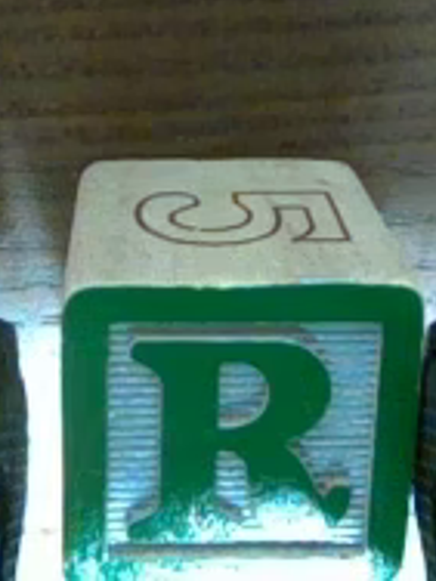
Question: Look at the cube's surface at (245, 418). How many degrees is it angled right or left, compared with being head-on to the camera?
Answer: right by 6 deg

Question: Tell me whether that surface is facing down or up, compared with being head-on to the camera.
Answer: down

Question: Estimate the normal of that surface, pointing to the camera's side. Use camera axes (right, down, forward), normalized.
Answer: x=0.07, y=0.36, z=-0.93

